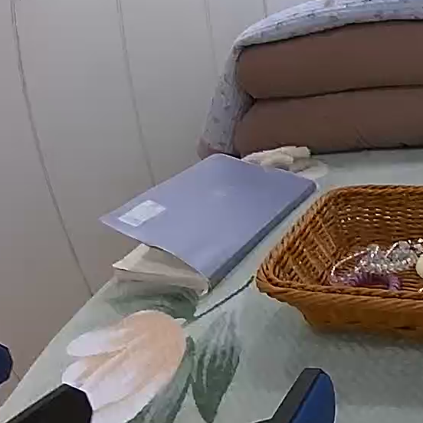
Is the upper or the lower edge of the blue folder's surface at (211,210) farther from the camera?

the upper edge

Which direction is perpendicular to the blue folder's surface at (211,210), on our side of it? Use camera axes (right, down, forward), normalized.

x=0.00, y=-0.86, z=-0.51

